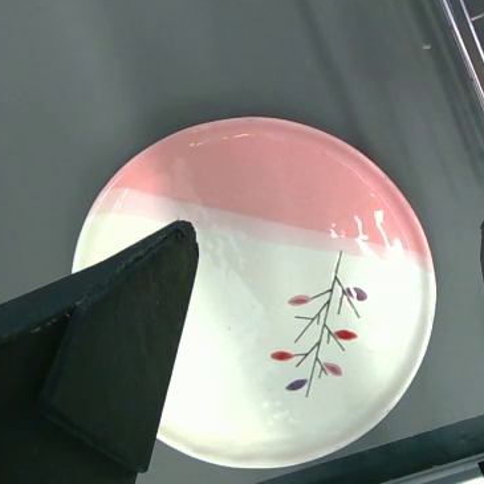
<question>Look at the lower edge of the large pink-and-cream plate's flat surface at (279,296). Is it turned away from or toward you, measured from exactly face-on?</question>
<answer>away from me</answer>
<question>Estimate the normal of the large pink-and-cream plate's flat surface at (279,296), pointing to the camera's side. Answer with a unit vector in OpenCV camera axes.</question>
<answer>[-0.16, 0.25, -0.95]</answer>
